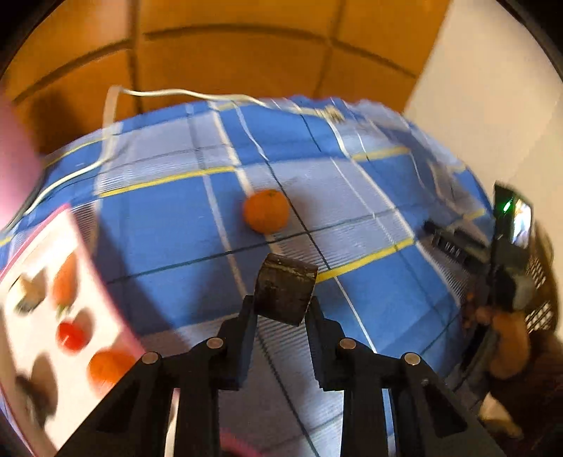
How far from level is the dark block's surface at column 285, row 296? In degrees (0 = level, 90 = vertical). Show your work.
Normal (right, down, forward): (-0.17, 0.10, -0.98)
Up: (0.19, -0.58, -0.79)
Result: 47°
